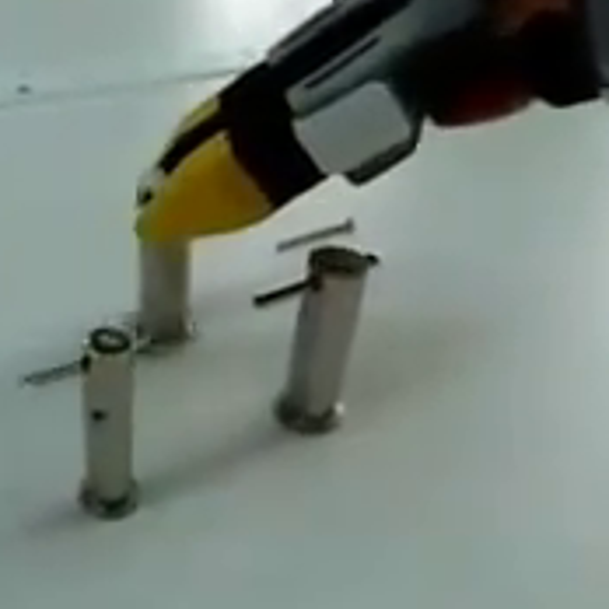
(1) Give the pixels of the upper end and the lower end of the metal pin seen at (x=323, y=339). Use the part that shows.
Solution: (x=341, y=247) and (x=303, y=431)
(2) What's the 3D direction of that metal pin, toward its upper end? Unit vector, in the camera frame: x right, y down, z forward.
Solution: x=0.14, y=-0.81, z=-0.57
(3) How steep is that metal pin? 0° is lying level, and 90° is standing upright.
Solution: 89°
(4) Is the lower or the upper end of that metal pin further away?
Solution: Lower
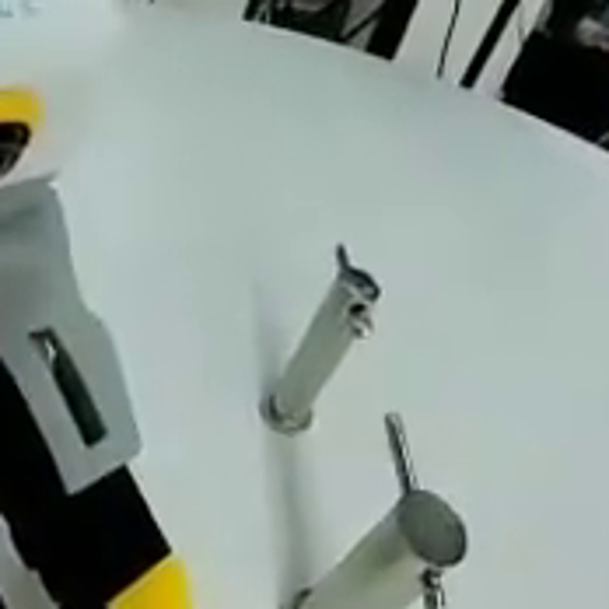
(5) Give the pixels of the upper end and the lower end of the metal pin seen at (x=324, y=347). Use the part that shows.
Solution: (x=371, y=266) and (x=275, y=428)
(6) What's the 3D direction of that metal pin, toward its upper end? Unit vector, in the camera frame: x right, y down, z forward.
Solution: x=0.37, y=-0.70, z=-0.61
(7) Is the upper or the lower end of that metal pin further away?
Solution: Lower
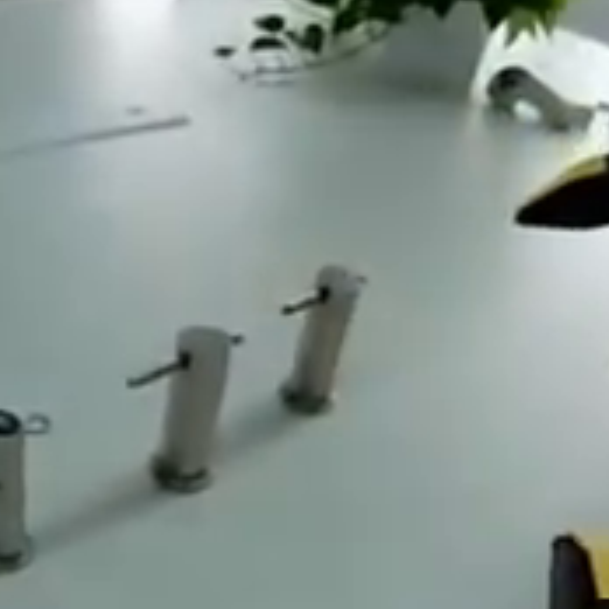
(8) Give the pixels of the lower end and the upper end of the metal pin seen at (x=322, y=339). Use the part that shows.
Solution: (x=301, y=411) and (x=341, y=266)
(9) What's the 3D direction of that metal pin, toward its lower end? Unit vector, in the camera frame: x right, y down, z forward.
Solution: x=-0.22, y=0.91, z=0.36
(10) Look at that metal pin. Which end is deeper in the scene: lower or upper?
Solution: Lower
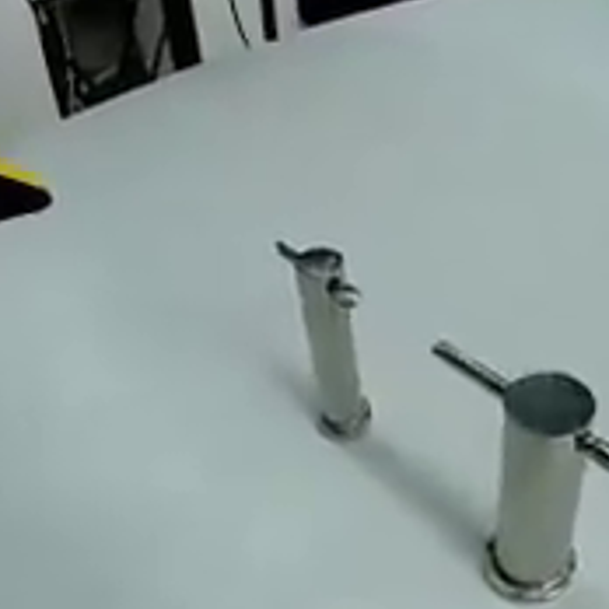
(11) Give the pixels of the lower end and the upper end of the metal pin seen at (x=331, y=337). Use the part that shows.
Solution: (x=347, y=437) and (x=315, y=237)
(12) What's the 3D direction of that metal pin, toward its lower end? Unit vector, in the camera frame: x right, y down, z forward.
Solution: x=0.15, y=0.79, z=0.59
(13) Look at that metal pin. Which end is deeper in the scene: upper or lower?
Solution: Lower
